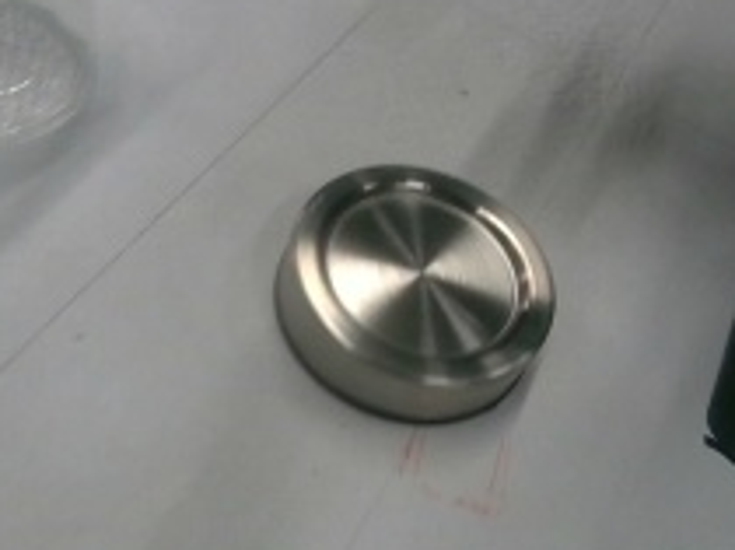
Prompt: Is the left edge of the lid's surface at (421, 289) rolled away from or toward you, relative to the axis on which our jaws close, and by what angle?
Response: Toward by 11 deg.

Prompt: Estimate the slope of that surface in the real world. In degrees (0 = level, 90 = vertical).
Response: 1 deg.

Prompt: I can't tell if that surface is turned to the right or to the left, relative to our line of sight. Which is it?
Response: Right.

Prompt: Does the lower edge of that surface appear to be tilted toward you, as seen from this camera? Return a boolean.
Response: True

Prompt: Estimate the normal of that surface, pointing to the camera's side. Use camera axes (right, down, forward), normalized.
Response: [0.27, -0.60, -0.76]

